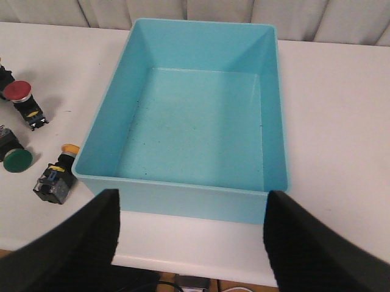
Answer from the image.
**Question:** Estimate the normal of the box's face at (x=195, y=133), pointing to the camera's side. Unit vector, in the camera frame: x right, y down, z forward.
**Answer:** (0.02, -0.59, -0.81)

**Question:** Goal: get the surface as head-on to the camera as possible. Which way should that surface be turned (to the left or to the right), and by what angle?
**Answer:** turn it 2° to the left

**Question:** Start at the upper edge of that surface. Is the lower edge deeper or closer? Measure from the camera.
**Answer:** closer

